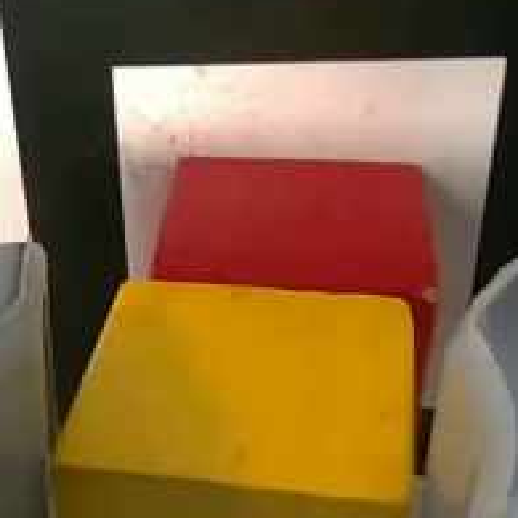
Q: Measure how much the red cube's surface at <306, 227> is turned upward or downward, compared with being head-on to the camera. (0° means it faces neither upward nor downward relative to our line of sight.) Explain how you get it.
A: Normal (right, down, forward): x=0.02, y=-0.85, z=-0.53
Result: Up by 60 degrees
